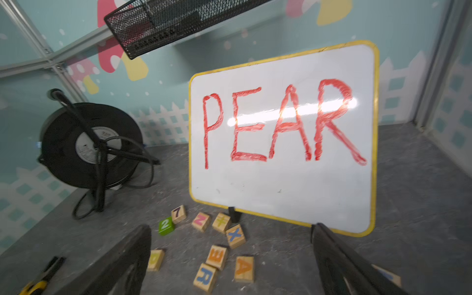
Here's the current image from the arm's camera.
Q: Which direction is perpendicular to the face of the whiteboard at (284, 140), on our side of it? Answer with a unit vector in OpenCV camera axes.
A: [-0.43, 0.05, -0.90]
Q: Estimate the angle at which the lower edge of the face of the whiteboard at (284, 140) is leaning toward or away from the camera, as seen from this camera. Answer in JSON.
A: {"direction": "away", "degrees": 1}
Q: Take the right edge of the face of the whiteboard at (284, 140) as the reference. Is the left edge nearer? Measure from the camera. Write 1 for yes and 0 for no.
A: 0
